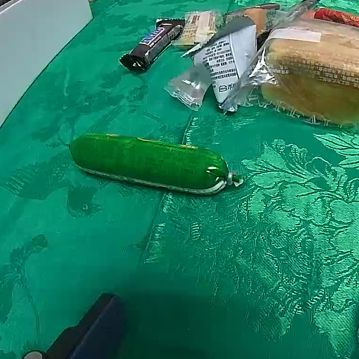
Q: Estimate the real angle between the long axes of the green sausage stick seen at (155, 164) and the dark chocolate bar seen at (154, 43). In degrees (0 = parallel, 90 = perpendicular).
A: 84°
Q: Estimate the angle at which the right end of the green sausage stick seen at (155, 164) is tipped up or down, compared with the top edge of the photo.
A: 11° down
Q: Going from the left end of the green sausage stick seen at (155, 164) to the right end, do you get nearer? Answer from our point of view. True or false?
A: True
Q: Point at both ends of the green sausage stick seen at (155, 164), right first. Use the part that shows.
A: (243, 182) and (69, 148)
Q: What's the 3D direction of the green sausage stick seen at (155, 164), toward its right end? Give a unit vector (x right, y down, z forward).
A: (0.90, 0.20, -0.38)
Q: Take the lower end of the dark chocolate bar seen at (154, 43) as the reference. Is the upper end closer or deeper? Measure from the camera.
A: Deeper
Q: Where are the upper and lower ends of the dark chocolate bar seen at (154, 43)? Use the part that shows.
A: (182, 17) and (129, 70)
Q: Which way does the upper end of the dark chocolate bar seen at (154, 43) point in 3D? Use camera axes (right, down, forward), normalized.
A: (0.30, -0.77, 0.56)
